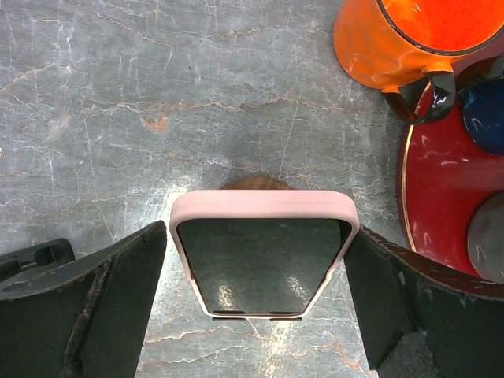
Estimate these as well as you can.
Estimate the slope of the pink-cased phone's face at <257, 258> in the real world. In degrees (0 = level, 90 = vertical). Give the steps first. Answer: Normal (right, down, forward): [-0.01, 0.80, -0.61]
Up: [0.04, 0.03, -1.00]
Result: 51 degrees
